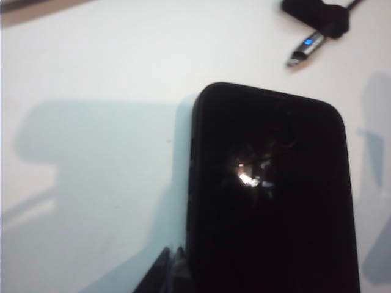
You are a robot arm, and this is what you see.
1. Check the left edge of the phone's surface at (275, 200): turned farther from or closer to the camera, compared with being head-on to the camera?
closer to the camera
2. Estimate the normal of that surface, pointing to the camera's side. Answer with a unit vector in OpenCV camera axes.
x=0.27, y=-0.22, z=-0.94
